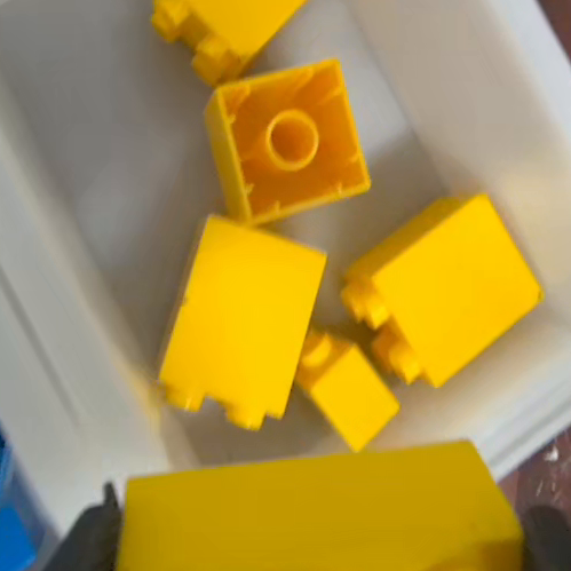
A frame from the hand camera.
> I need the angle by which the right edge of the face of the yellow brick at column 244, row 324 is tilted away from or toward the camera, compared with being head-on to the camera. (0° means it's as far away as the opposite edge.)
6° away.
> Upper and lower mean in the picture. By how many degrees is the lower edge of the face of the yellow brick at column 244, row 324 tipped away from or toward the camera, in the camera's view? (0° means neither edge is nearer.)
7° away.
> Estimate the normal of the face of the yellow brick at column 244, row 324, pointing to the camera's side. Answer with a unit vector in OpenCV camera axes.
[0.16, 0.07, -0.98]
